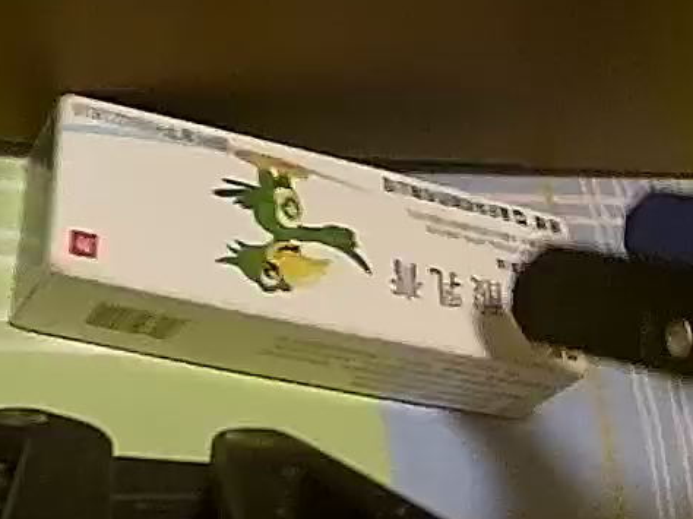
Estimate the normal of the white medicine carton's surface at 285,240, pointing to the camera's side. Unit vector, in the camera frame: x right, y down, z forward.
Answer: [0.50, -0.40, -0.77]
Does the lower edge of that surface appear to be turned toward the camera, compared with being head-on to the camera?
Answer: yes
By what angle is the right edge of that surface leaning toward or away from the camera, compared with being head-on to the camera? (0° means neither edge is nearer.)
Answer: 30° away
